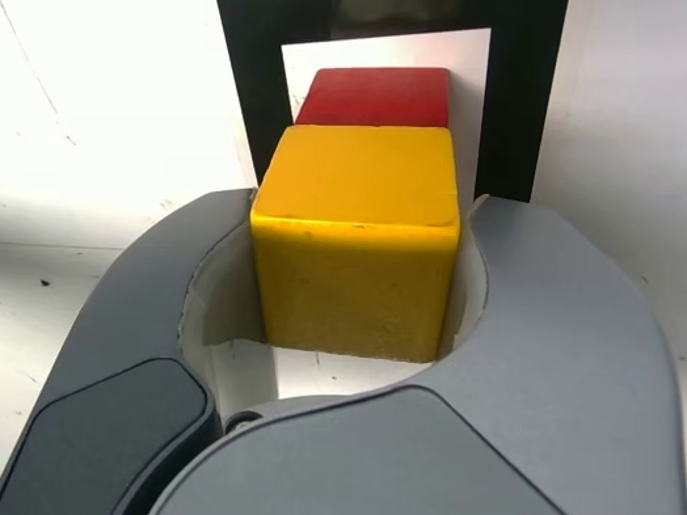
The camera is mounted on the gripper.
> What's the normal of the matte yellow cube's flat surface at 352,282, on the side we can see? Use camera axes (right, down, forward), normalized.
x=-0.12, y=0.60, z=-0.79
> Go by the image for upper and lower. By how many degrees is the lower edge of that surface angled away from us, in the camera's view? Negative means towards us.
40
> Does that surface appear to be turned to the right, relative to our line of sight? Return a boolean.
false
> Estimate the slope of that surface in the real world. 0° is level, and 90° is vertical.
6°
